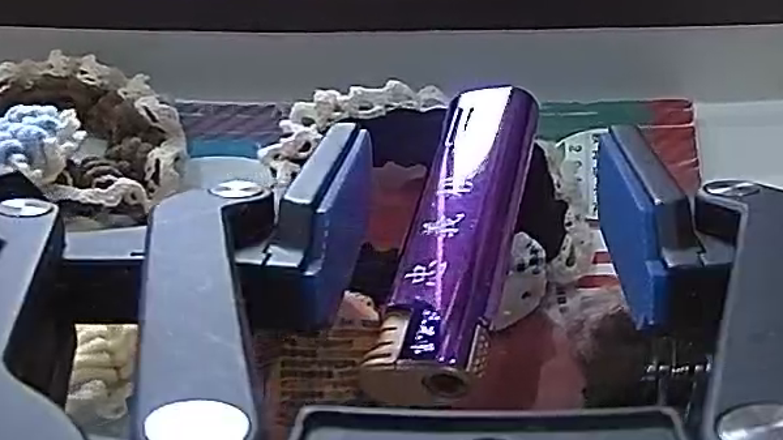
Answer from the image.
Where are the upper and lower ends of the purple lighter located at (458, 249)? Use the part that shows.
(501, 84) and (415, 412)
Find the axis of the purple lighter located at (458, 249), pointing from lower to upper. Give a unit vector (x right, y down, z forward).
x=0.24, y=-0.69, z=0.69
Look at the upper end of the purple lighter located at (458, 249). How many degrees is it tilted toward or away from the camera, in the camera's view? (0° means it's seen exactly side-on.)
44° away from the camera.
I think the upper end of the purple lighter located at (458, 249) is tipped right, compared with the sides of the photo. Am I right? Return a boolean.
True
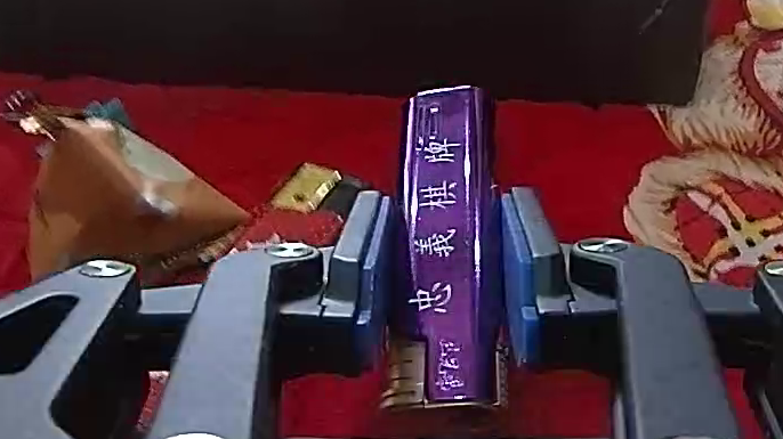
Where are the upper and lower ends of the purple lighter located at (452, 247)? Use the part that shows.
(448, 87) and (456, 405)
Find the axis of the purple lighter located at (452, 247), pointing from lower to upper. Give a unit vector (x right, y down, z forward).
x=0.04, y=-0.71, z=0.70
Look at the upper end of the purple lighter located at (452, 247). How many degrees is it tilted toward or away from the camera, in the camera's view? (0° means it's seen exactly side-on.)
45° away from the camera.
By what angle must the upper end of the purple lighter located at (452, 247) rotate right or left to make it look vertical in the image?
Turn it 1° right.
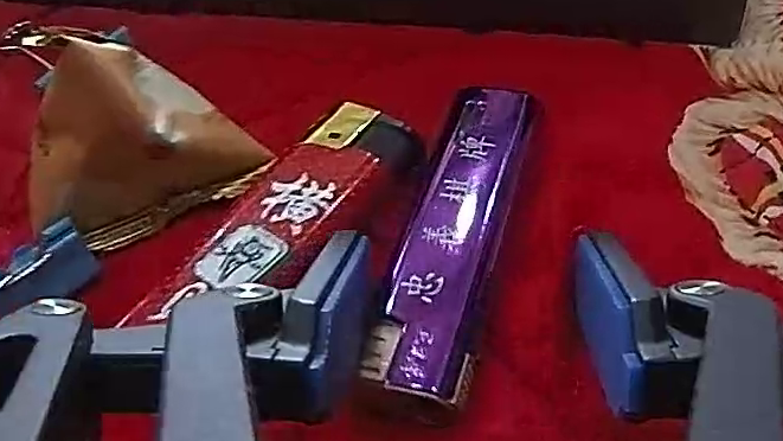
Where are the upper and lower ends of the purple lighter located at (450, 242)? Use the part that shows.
(503, 86) and (397, 397)
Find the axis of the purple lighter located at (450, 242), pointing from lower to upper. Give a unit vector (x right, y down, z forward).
x=0.29, y=-0.70, z=0.65
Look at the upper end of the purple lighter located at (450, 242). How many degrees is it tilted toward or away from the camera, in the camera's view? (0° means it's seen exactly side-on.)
43° away from the camera.
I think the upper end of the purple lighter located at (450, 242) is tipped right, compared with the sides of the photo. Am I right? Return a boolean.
True
